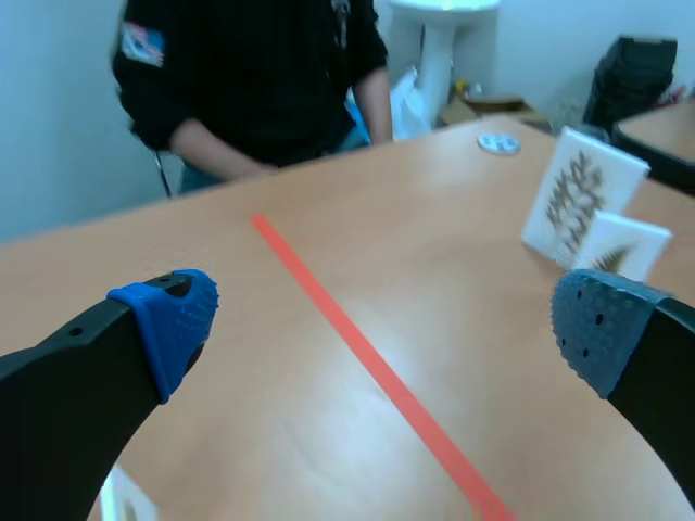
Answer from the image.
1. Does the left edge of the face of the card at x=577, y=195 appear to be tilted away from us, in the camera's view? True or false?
true
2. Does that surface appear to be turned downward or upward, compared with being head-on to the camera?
down
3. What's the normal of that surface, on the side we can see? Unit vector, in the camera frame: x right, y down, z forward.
x=-0.80, y=0.36, z=-0.48
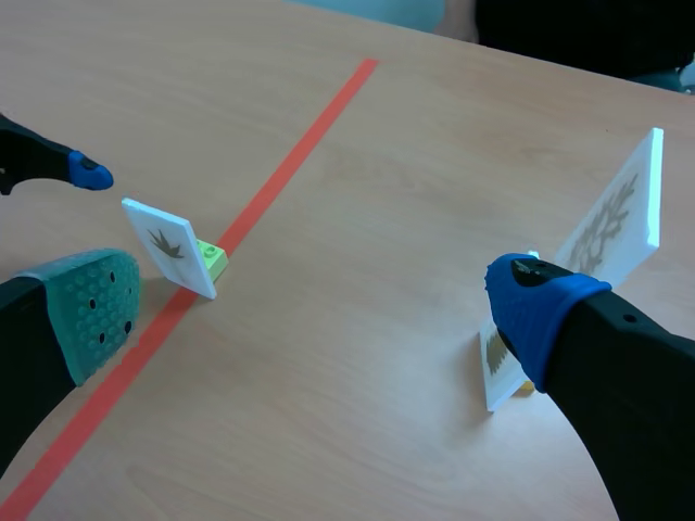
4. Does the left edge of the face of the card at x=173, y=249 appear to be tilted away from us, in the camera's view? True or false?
true
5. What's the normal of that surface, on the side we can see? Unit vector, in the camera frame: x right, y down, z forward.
x=-0.40, y=0.70, z=-0.59
